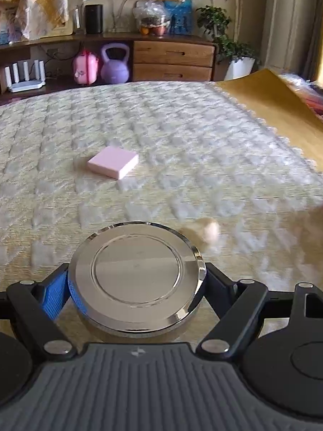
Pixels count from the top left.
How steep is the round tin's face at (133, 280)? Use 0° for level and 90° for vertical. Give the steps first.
Normal (right, down, forward): (0.04, -0.67, -0.74)
Up: (0.09, -0.71, -0.69)
Result: 5°.
